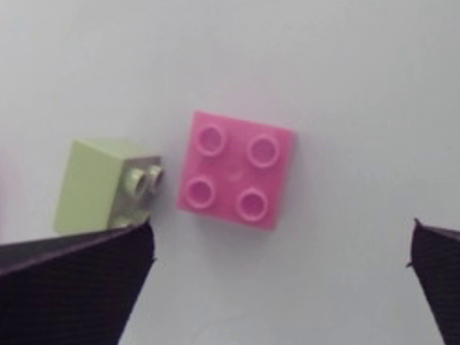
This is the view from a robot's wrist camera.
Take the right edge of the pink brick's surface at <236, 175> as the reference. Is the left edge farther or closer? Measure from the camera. farther
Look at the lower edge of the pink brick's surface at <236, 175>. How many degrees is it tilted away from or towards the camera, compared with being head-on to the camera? away by 5°
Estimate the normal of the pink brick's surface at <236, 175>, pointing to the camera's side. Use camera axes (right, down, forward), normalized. [-0.18, 0.08, -0.98]
